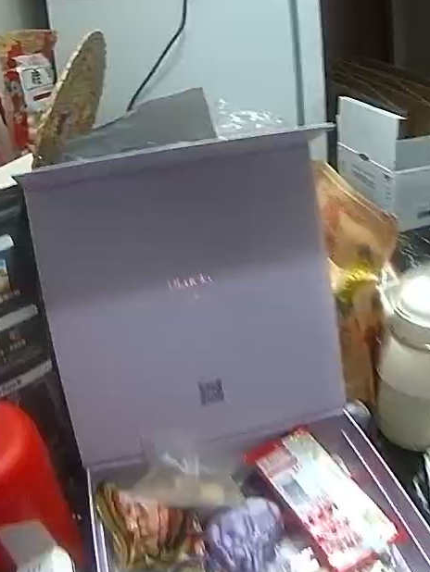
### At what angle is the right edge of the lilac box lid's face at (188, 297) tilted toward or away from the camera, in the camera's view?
away by 8°

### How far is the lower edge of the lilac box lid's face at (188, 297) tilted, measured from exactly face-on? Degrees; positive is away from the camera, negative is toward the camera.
8

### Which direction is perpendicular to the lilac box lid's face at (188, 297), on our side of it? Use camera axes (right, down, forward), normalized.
x=0.19, y=0.12, z=-0.97

